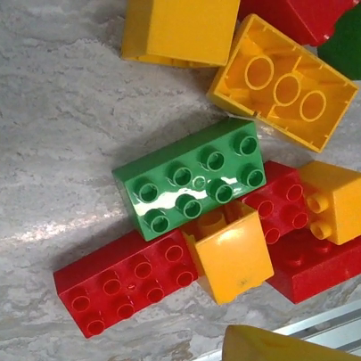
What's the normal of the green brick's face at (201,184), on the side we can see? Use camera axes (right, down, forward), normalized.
[0.42, 0.24, -0.88]
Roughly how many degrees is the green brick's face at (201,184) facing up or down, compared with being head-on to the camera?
Down by 17°.
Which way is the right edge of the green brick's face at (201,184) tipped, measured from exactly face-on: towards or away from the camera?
Away.
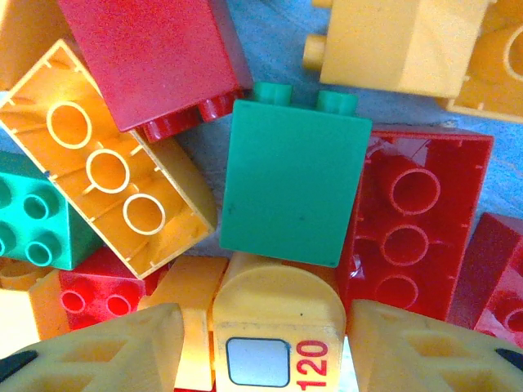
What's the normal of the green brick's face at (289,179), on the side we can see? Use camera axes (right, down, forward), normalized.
[-0.11, 0.31, -0.94]
